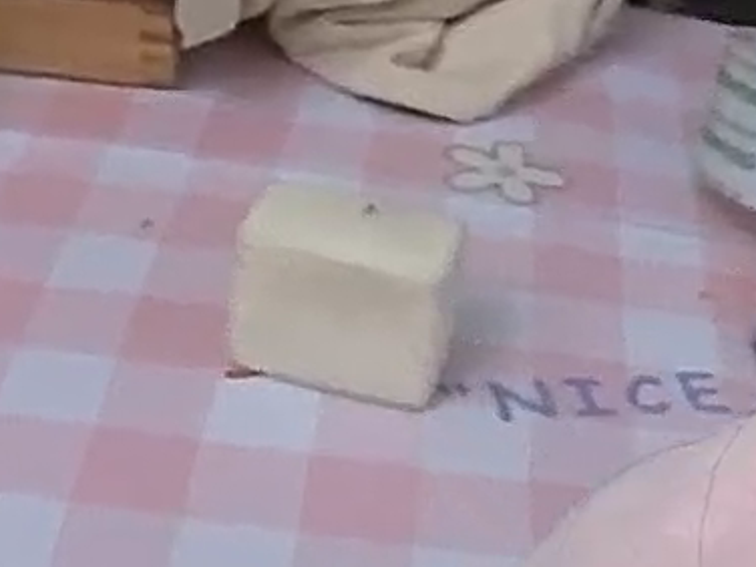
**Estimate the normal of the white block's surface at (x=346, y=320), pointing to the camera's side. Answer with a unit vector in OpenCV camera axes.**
(-0.22, 0.52, -0.82)

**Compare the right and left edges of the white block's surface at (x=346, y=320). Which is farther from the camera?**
the left edge

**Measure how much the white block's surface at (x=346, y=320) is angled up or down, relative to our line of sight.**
down by 34°

